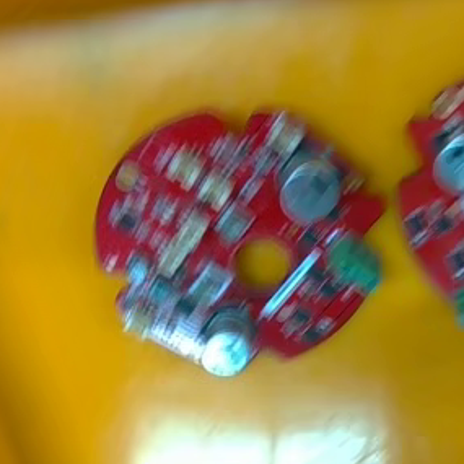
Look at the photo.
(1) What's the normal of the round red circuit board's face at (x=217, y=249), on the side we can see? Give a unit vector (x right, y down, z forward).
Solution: [-0.05, 0.41, -0.91]
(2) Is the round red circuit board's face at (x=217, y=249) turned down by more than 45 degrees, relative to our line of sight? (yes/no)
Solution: No.
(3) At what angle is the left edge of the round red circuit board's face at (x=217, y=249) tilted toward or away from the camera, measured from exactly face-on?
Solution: 5 degrees away.
